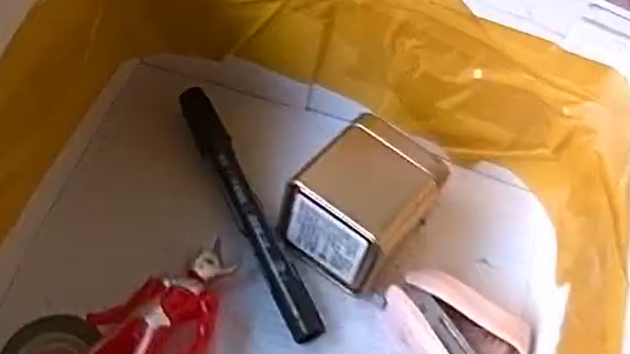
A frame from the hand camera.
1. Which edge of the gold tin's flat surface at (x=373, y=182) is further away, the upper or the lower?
Upper.
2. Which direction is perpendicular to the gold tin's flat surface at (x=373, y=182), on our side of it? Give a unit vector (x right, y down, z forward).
(0.14, -0.56, -0.82)
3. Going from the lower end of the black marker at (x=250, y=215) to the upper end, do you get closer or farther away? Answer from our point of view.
Farther away.
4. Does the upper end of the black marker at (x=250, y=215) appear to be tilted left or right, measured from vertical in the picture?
Left.
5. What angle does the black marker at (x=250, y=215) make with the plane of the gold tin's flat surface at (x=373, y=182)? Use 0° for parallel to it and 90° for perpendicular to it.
1 degree.
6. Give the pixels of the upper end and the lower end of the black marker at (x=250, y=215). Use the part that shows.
(x=188, y=89) and (x=313, y=341)
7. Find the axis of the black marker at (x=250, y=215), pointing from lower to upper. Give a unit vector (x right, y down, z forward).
(-0.43, -0.77, 0.48)
